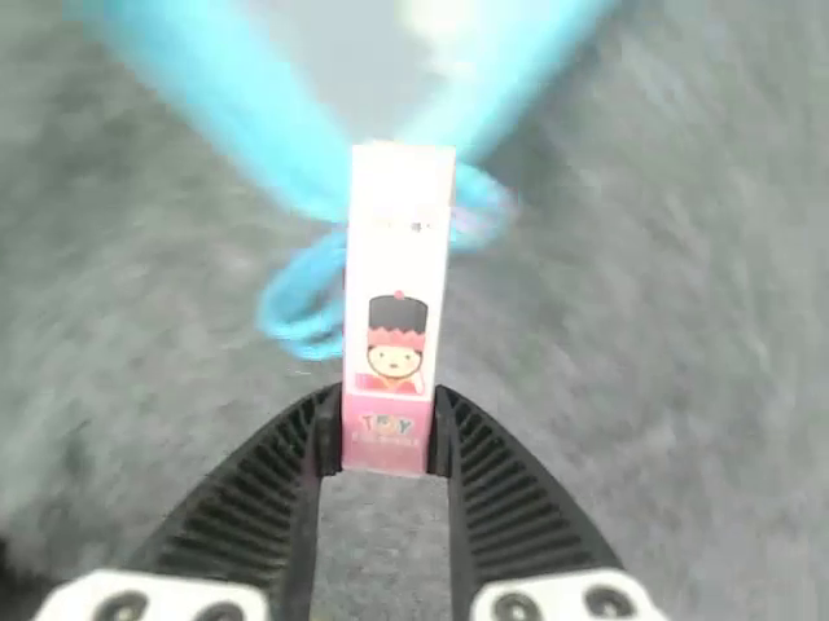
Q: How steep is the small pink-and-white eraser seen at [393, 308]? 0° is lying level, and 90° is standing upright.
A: 7 deg.
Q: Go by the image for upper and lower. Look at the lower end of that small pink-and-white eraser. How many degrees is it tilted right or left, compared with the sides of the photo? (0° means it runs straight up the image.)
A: Left by 4 deg.
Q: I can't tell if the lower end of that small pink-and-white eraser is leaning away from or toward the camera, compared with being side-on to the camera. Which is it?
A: Away.
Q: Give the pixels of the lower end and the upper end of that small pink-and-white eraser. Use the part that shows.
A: [381, 473] and [405, 143]
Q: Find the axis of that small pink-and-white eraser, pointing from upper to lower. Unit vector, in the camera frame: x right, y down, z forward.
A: x=-0.08, y=0.94, z=0.32
